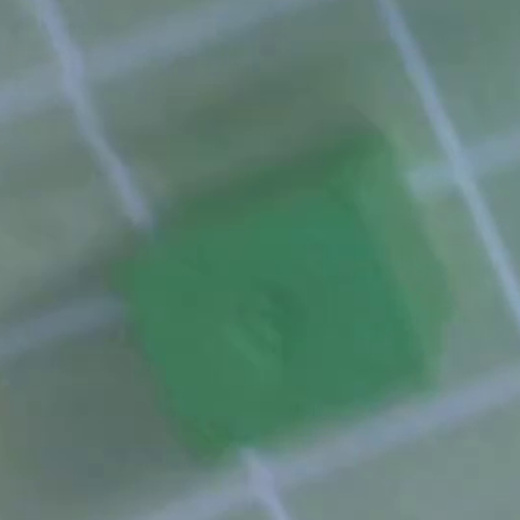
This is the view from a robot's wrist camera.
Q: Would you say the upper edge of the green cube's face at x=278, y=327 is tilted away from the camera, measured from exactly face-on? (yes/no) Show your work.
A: Normal (right, down, forward): x=-0.16, y=0.26, z=-0.95
Result: no
